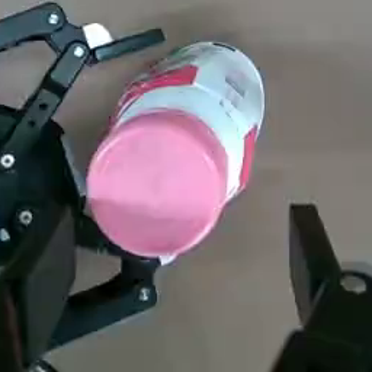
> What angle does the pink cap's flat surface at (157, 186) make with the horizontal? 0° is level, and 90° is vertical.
7 degrees
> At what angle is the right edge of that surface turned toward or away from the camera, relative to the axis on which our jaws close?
3 degrees toward
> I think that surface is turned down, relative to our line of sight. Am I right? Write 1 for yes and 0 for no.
1
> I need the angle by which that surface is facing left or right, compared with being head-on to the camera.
9 degrees left
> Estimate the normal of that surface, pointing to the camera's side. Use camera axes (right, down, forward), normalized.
(-0.11, 0.18, -0.98)
